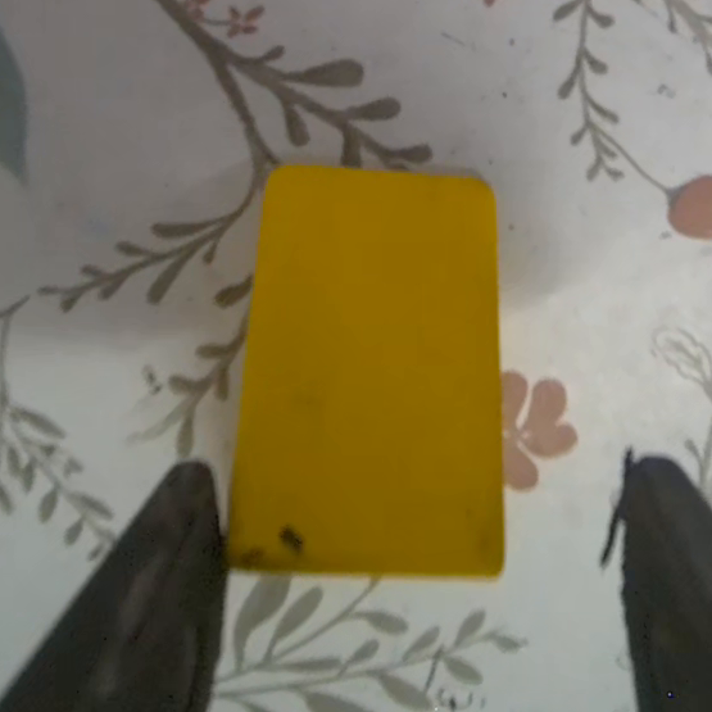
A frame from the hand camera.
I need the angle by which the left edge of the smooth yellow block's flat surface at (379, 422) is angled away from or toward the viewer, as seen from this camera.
2 degrees away from the viewer

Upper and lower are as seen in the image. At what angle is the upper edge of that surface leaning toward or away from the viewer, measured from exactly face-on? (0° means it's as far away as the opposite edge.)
5 degrees away from the viewer

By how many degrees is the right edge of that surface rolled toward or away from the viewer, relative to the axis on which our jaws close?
0 degrees

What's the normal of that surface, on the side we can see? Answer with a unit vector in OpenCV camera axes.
(-0.06, -0.16, -0.99)

